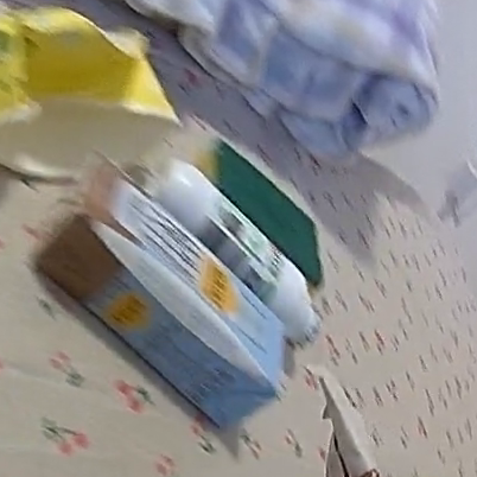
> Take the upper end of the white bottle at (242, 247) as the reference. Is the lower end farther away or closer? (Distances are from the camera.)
farther away
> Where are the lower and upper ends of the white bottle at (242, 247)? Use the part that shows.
(319, 329) and (160, 169)
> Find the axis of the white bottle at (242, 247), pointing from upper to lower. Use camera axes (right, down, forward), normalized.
[0.70, 0.63, 0.32]
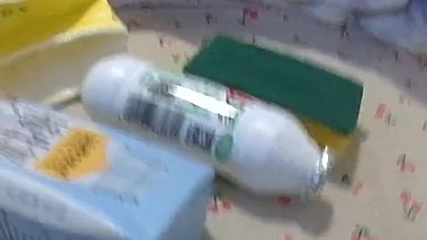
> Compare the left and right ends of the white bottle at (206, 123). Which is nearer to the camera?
the right end
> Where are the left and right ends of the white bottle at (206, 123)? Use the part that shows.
(86, 72) and (321, 186)
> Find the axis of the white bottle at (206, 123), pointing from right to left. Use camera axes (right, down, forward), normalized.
[-0.86, -0.44, 0.26]
